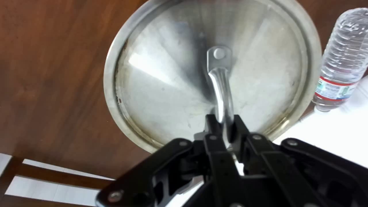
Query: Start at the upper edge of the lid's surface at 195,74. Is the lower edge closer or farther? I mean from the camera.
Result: farther
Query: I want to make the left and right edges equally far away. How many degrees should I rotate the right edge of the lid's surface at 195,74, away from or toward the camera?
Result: turn it 5 degrees toward the camera
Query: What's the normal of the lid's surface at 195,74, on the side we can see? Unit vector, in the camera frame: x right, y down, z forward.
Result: [0.03, 0.57, -0.82]
